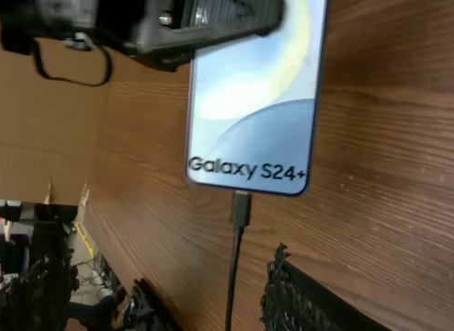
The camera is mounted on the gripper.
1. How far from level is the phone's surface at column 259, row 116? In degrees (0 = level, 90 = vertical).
39 deg
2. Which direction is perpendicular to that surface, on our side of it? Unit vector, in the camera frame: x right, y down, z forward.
[-0.16, 0.10, -0.98]
